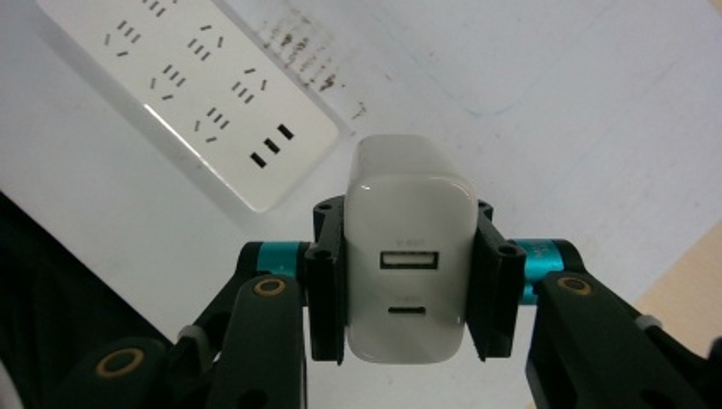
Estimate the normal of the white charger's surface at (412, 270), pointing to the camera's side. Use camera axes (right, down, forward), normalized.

x=0.02, y=0.31, z=-0.95

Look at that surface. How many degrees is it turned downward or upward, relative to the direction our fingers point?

0 degrees

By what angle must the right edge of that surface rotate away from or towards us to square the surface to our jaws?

Turn it 1 degree towards us

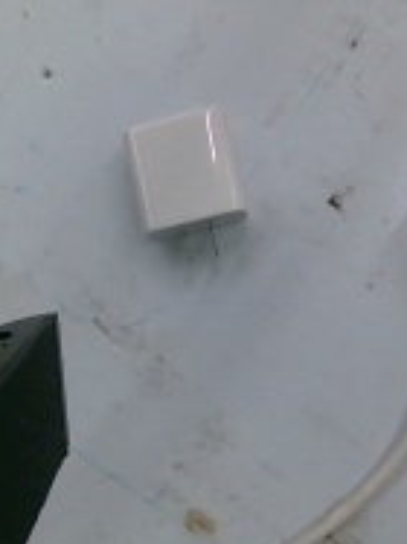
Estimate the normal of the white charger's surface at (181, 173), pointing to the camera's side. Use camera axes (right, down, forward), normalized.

x=-0.12, y=-0.12, z=-0.99

